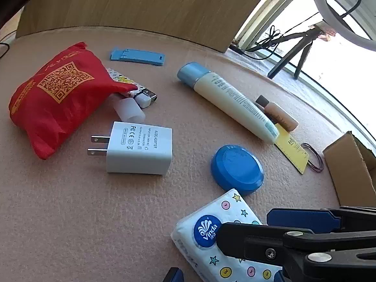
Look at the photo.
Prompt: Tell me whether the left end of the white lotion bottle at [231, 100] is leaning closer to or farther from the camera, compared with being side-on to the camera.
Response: farther

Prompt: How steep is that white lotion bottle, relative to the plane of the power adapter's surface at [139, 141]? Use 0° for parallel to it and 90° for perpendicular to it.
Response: 2 degrees

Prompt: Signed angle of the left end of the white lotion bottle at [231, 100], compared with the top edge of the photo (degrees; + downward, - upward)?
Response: -39

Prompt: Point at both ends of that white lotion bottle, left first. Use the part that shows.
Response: [182, 65] and [276, 140]

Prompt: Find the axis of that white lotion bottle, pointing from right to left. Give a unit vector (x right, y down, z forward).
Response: [-0.75, -0.63, 0.19]

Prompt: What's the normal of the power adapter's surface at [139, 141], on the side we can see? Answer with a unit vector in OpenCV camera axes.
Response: [0.34, -0.65, -0.68]

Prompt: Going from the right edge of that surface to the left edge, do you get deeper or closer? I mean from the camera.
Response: closer

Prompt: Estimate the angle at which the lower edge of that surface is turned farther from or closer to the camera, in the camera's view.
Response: 42 degrees closer

